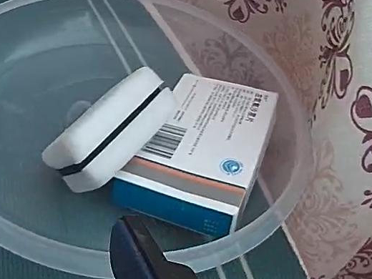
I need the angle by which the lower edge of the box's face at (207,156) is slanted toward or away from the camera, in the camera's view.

47 deg toward

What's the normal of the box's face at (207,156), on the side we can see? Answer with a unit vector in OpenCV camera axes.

(0.04, -0.76, -0.65)

